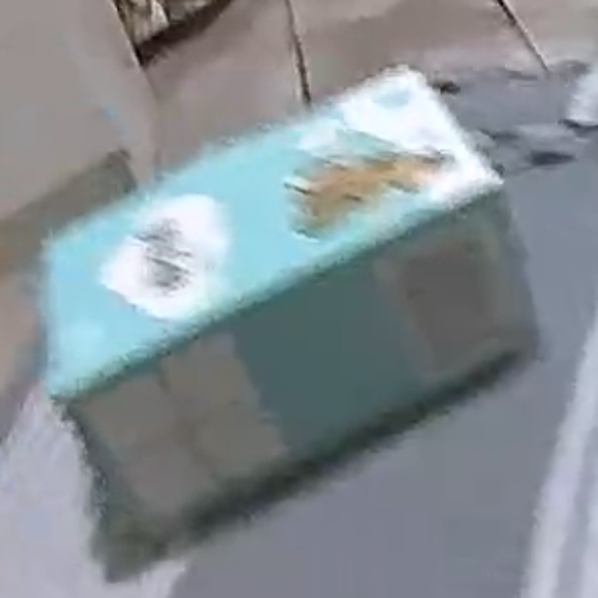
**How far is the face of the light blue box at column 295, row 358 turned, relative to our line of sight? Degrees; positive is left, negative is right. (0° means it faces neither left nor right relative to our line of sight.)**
-10

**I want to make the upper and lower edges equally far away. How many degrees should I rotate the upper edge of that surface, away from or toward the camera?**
turn it away from the camera by 27°

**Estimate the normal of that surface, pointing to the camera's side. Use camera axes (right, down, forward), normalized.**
(0.15, 0.41, -0.90)

